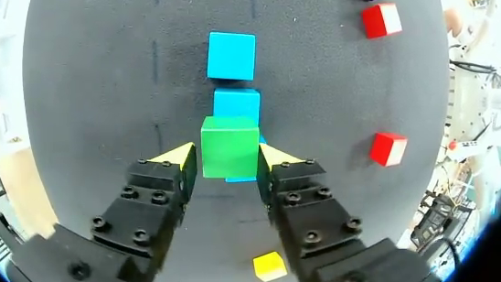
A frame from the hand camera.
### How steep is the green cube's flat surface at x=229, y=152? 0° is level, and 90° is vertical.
1 deg

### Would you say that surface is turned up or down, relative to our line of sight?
down

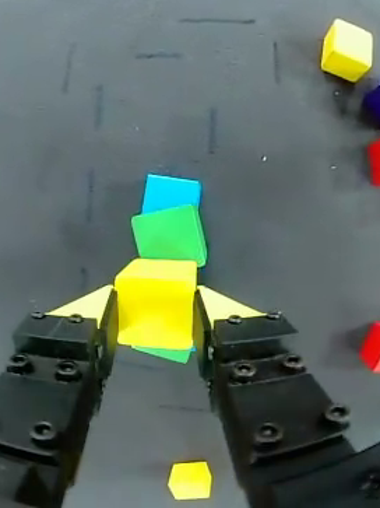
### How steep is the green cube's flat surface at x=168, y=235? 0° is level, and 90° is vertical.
3 deg

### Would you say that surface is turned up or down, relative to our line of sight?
down

